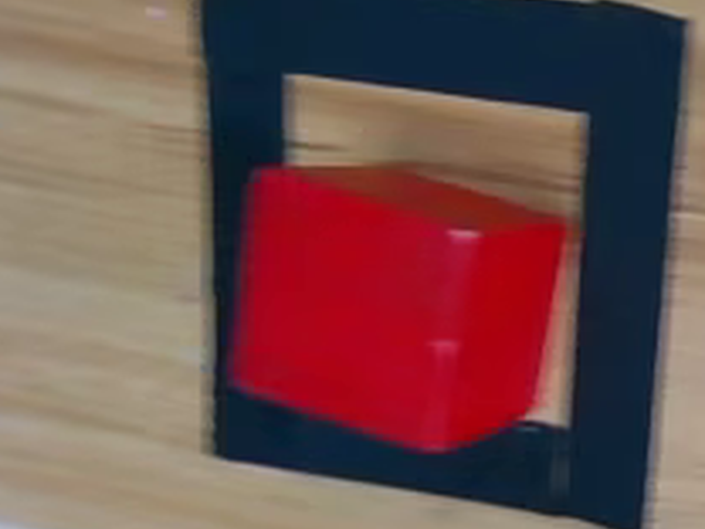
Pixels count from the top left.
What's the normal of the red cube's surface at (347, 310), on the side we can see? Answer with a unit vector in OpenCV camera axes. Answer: x=-0.56, y=0.14, z=-0.82
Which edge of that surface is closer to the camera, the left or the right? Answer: Right.
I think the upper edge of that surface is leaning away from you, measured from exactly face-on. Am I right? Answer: Nope.
